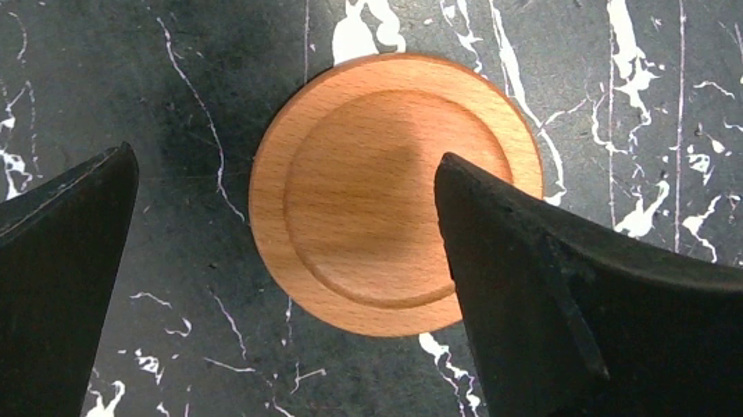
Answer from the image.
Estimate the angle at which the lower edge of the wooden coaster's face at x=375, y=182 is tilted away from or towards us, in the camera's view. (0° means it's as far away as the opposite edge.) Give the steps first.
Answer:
Normal (right, down, forward): (0.15, 0.37, -0.92)
Result: 20° away from us.
